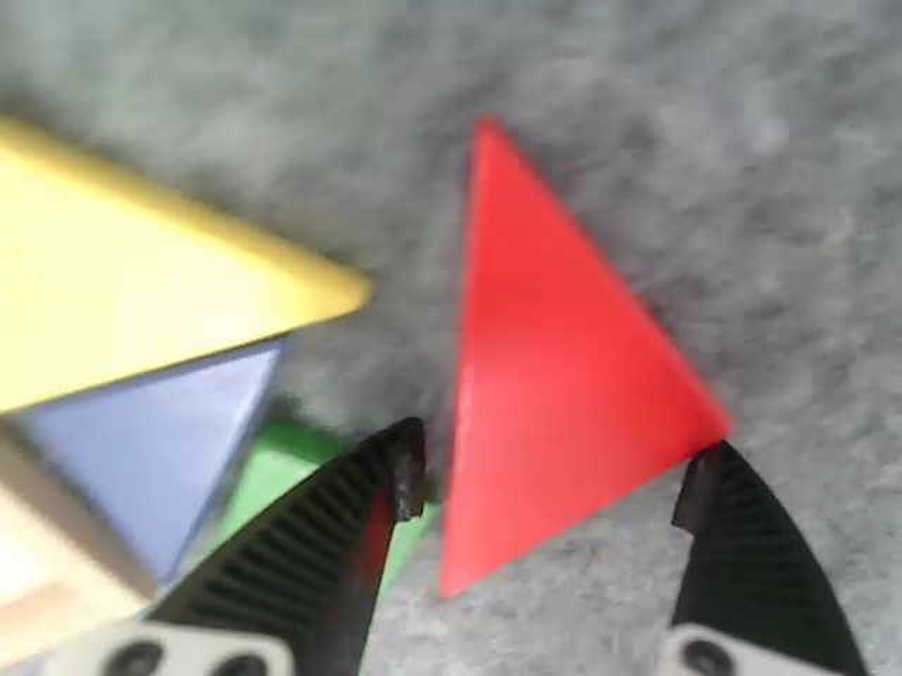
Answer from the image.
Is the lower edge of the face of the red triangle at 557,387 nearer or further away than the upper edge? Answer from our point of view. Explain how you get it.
Normal (right, down, forward): (-0.02, 0.46, -0.89)
Result: further away
